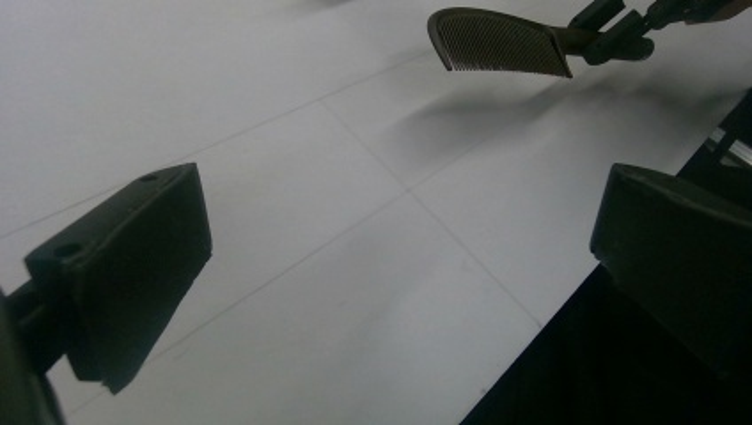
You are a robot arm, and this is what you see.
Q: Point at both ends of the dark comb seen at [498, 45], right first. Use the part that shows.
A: [577, 55] and [425, 35]
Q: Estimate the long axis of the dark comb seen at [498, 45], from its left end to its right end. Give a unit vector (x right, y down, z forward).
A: (0.91, -0.08, 0.41)
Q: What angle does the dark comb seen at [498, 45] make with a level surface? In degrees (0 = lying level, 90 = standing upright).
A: 8 degrees
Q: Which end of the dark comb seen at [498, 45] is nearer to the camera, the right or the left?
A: Left
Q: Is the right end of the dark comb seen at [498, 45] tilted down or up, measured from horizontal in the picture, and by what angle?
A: Down by 8 degrees
